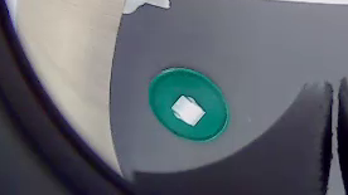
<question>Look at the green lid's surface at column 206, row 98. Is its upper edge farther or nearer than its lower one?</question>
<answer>farther</answer>
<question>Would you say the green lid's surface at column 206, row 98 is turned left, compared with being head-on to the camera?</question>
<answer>yes</answer>
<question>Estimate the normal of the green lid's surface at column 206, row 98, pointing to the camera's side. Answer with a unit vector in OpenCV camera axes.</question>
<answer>x=-0.32, y=-0.25, z=-0.91</answer>
